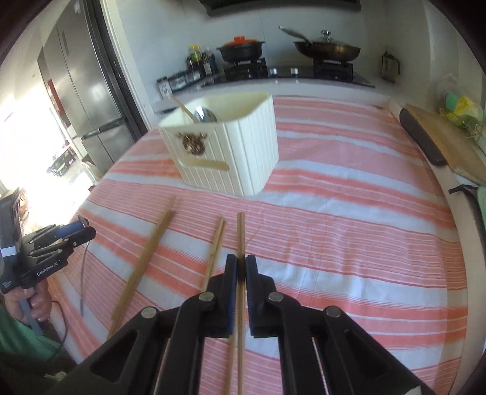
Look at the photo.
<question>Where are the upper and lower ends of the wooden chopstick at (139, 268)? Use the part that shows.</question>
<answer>(176, 200) and (110, 338)</answer>
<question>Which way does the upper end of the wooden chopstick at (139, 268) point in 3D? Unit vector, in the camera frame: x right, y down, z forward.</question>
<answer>x=0.27, y=-0.73, z=0.62</answer>
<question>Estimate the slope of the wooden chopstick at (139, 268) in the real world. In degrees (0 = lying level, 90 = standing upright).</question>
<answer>0°</answer>
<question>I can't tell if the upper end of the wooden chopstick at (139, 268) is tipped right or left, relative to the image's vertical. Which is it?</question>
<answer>right</answer>
